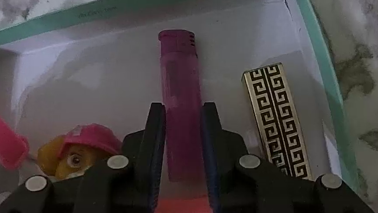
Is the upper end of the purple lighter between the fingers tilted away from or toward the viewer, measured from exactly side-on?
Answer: away from the viewer
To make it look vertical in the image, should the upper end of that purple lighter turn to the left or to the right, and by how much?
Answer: turn it 6° to the right
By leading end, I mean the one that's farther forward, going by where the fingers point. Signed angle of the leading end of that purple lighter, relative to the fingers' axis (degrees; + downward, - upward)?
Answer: -43
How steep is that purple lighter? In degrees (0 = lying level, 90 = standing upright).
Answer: 6°
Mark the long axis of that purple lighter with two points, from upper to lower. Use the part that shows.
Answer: (174,29) and (190,185)
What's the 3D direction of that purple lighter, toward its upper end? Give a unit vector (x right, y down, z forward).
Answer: [-0.10, -0.95, 0.30]
